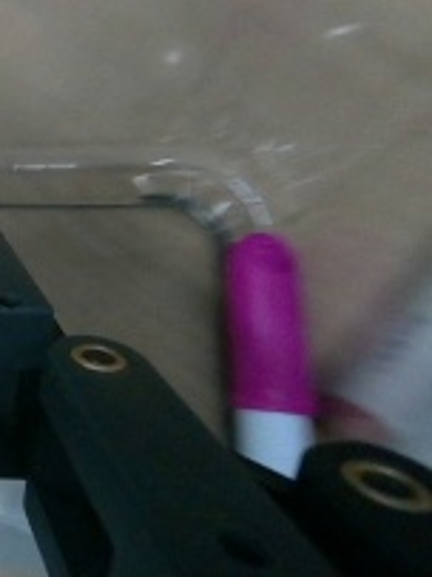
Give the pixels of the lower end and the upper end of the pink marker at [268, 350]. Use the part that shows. [278, 473] and [259, 234]
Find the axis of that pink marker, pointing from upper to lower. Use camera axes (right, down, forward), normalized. (0.03, 0.98, -0.19)
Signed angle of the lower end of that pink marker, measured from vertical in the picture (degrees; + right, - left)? 4
